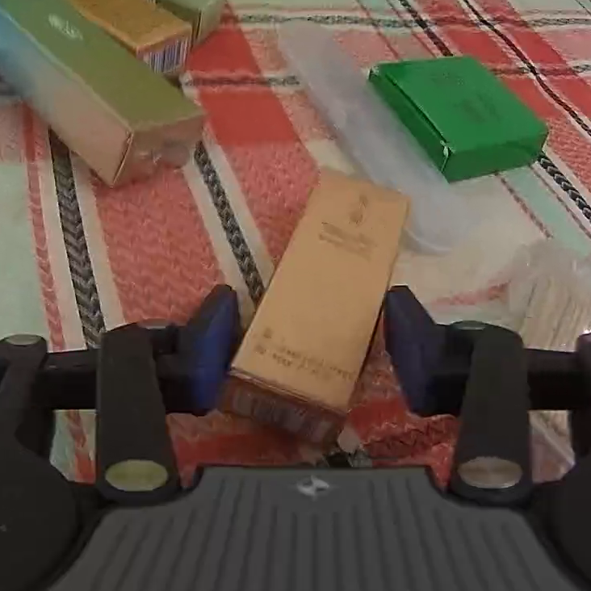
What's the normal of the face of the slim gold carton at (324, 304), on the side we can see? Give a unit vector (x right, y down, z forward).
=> (0.14, -0.62, -0.78)
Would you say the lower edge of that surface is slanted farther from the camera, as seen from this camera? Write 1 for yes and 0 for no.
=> 0
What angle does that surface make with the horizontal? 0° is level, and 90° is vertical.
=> 5 degrees
